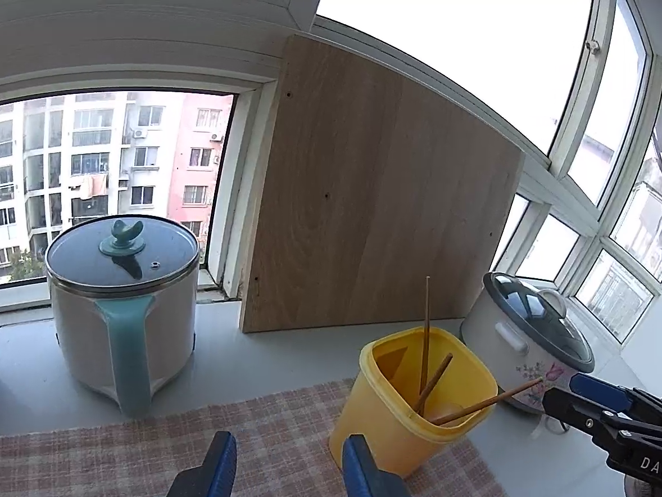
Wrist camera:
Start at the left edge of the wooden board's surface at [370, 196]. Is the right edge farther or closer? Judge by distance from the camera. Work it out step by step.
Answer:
Normal (right, down, forward): (0.51, 0.34, -0.79)
Result: farther
